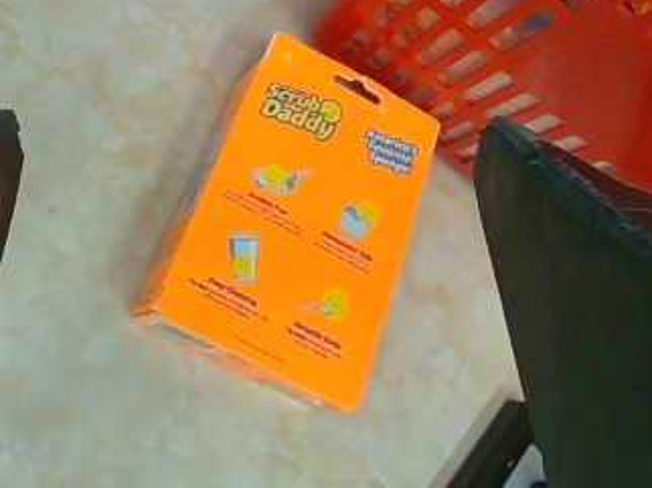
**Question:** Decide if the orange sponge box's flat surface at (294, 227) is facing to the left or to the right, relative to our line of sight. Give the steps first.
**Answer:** Normal (right, down, forward): (0.43, -0.15, -0.89)
Result: right

